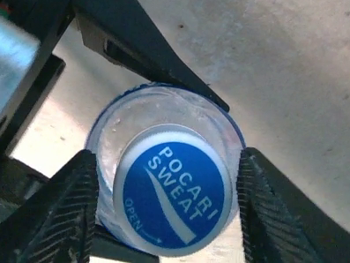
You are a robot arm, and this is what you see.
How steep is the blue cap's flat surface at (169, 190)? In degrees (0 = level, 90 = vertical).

7 deg.

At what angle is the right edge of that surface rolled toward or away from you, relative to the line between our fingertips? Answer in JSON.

{"direction": "away", "degrees": 8}

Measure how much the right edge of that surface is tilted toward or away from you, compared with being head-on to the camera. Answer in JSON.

{"direction": "away", "degrees": 9}

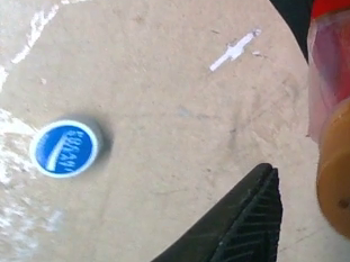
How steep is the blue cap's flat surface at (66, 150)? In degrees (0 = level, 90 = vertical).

1 deg.

